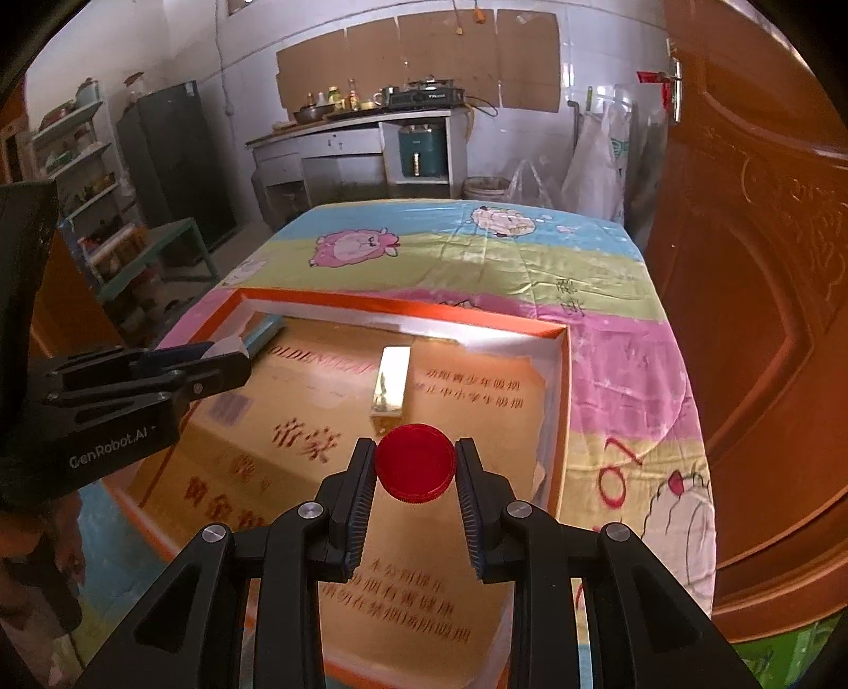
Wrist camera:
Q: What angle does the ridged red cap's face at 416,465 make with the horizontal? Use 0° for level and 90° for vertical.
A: 10°
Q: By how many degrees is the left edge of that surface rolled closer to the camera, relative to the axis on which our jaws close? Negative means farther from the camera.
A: -4
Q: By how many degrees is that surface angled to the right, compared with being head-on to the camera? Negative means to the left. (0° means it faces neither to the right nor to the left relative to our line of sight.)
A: -5
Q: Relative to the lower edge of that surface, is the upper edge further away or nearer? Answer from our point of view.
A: further away
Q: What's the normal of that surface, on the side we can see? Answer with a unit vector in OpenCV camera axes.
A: x=-0.06, y=-0.59, z=-0.81
